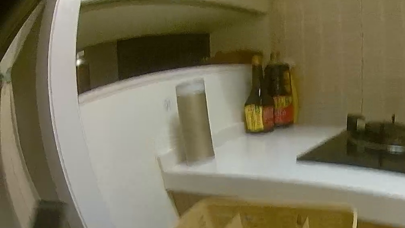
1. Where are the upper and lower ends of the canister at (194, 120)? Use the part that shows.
(190, 80) and (199, 161)
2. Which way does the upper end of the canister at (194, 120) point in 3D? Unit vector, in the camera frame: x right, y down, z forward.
(-0.16, -0.99, -0.07)
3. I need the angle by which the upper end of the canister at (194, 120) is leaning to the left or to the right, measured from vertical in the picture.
7° left
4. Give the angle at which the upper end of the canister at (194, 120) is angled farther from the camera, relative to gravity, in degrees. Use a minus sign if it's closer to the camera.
-1
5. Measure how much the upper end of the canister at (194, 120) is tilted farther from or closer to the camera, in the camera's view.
5° closer
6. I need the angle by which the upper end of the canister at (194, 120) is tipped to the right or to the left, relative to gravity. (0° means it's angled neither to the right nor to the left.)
5° right
